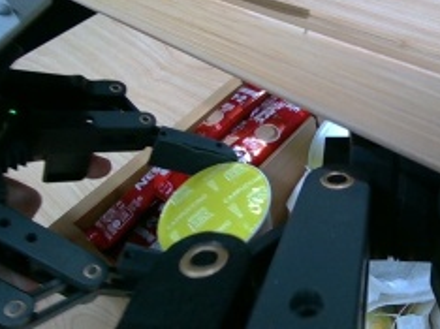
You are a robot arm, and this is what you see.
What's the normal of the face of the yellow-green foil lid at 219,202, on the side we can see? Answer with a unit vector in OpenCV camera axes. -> (-0.42, -0.59, -0.69)
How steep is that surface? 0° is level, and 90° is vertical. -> 5 degrees
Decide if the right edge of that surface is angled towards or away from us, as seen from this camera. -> towards
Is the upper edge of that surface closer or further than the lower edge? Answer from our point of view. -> further
